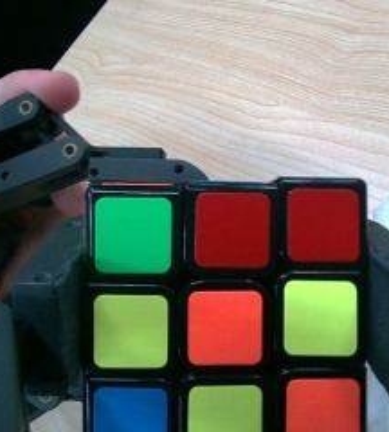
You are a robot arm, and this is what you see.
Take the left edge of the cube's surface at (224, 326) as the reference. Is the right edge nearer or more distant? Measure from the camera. more distant
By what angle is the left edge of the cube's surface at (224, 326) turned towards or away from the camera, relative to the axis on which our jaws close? 5 degrees towards the camera
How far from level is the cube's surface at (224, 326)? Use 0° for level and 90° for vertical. 46 degrees
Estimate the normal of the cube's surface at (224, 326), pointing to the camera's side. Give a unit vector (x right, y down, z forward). x=0.12, y=0.00, z=-0.99
